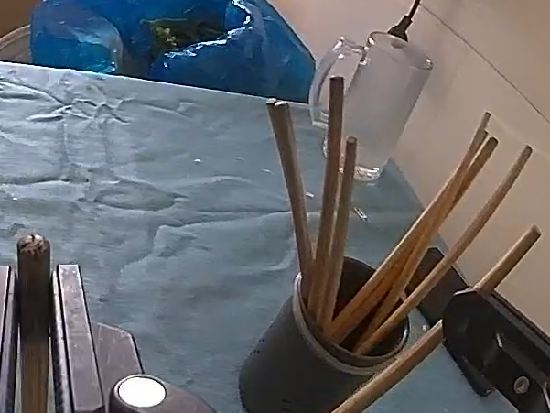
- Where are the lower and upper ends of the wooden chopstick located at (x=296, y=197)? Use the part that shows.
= (x=310, y=296) and (x=277, y=99)
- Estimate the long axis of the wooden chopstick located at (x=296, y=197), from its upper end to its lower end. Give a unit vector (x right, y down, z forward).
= x=0.18, y=0.86, z=0.47
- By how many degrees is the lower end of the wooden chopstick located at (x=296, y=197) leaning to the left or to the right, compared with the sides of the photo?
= 10 degrees to the right
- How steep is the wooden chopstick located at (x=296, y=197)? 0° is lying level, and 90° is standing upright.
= 56 degrees
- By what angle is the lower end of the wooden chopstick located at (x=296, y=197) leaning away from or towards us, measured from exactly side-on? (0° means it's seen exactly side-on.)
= 29 degrees away from us
